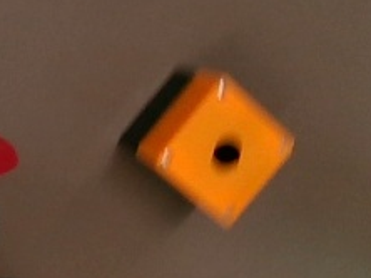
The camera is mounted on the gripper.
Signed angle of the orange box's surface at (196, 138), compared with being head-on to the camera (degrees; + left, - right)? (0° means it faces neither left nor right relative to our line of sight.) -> -30
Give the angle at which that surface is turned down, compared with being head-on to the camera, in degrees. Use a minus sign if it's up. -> 15
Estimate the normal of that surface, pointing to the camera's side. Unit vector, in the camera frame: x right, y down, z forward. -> x=0.48, y=0.22, z=-0.85
